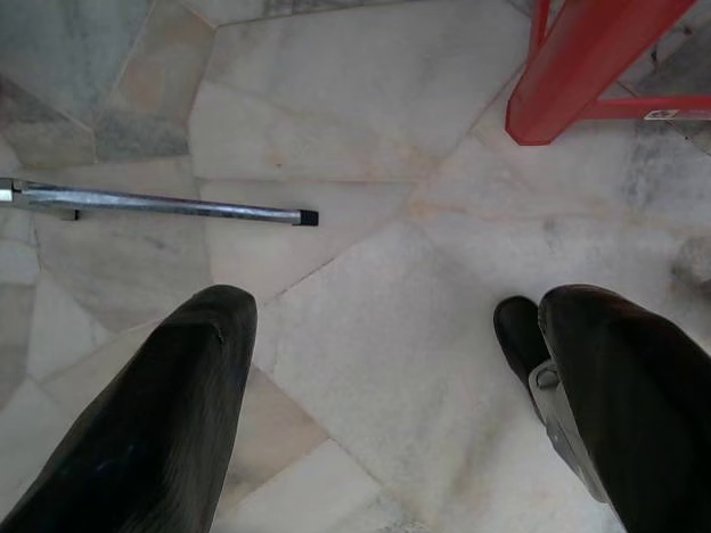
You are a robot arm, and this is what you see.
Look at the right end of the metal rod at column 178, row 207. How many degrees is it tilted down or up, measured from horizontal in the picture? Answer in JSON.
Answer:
{"direction": "down", "degrees": 4}
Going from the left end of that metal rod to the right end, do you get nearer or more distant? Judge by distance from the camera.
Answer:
more distant
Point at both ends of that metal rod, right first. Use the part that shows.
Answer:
column 317, row 217 and column 0, row 194
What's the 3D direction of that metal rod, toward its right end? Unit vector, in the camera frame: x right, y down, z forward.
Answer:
(0.75, -0.01, 0.66)
